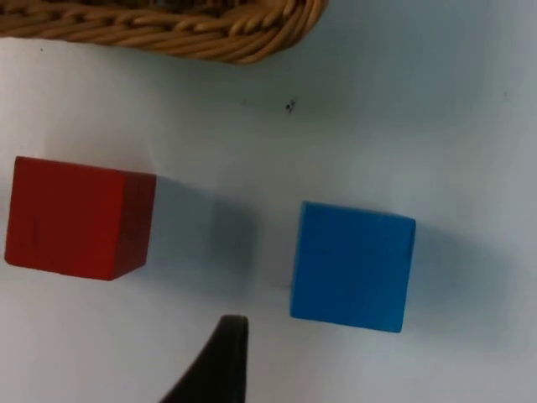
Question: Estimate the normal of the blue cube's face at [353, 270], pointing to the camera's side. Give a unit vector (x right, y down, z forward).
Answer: x=-0.06, y=0.00, z=-1.00

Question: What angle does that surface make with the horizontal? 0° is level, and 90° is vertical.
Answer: 1 deg

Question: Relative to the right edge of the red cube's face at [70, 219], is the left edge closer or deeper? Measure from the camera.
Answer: Deeper

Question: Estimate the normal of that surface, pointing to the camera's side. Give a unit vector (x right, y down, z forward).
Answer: x=-0.07, y=0.00, z=-1.00

